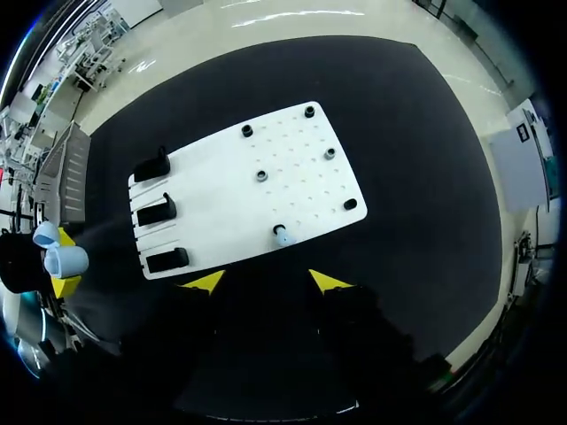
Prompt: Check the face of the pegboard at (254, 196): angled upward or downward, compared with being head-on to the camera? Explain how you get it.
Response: Normal (right, down, forward): x=-0.03, y=-0.11, z=-0.99
Result: up

